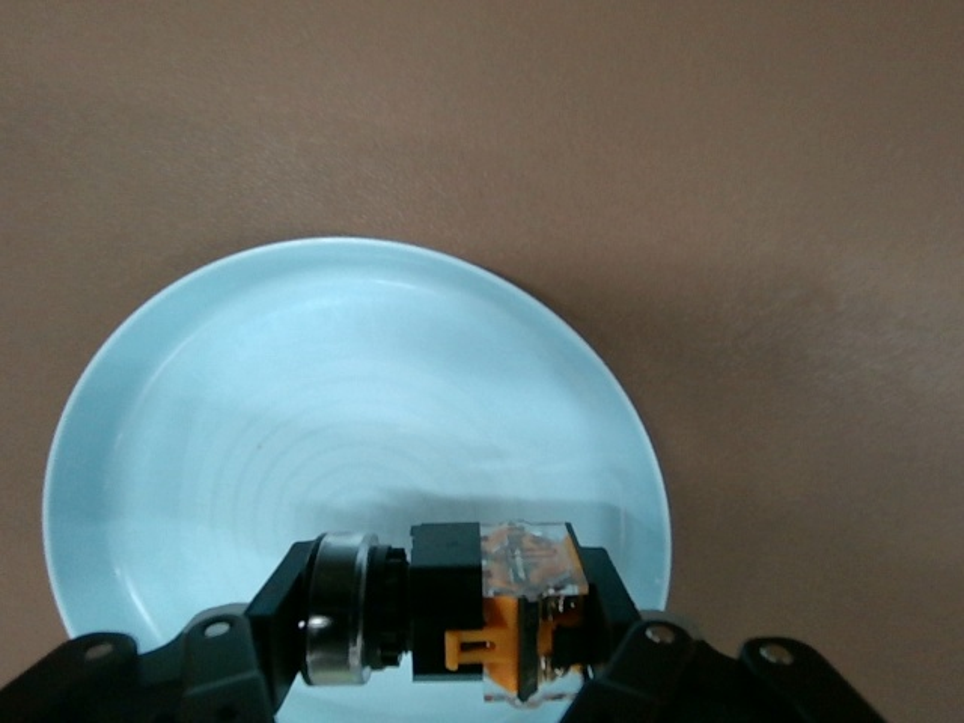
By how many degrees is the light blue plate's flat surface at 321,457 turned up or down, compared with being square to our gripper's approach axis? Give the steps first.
Normal (right, down, forward): [-0.04, 0.18, -0.98]
Fingers: [0.01, -0.08, 1.00]
Result: Down by 6°
